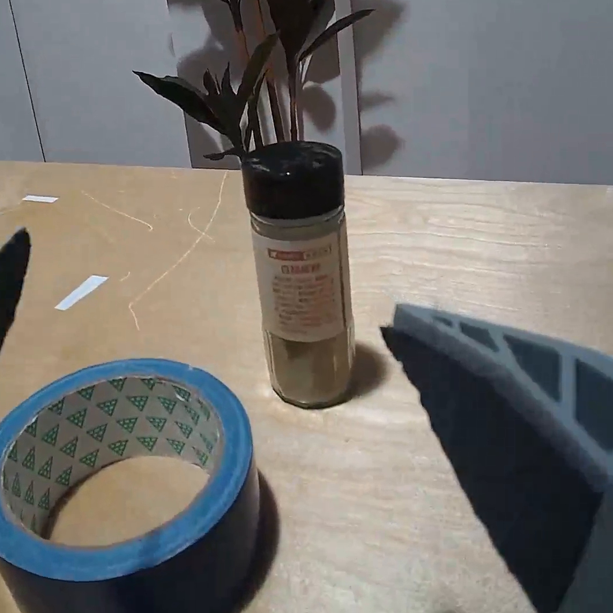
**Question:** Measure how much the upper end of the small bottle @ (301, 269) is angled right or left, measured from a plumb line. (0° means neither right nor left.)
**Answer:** Right by 1 degree.

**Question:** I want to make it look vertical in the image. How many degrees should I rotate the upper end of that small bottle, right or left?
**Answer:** Turn it right by 5 degrees.

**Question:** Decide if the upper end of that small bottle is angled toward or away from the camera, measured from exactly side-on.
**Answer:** Toward the camera.

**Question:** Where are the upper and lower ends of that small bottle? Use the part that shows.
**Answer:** (290, 141) and (311, 406)

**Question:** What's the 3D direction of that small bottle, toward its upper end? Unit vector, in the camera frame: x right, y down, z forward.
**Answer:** x=-0.05, y=-0.82, z=-0.57

